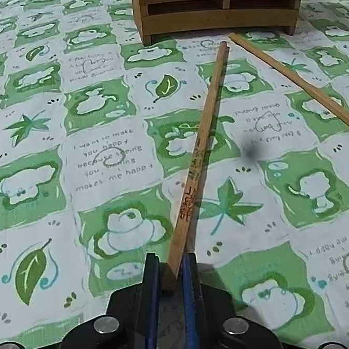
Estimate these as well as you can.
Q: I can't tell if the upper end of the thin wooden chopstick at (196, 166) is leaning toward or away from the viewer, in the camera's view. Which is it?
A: Away.
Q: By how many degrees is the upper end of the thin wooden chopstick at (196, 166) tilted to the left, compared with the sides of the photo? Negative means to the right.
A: -13
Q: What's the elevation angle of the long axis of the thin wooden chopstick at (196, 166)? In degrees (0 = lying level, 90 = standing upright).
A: 1 deg.
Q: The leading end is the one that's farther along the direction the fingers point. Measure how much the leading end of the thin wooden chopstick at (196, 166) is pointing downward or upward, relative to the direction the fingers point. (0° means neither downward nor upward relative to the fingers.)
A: 39 deg up.
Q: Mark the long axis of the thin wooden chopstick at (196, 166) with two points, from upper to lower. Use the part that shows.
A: (224, 41) and (166, 291)
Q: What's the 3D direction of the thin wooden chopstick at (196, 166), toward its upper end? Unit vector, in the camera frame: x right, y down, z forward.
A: [0.22, -0.77, 0.60]
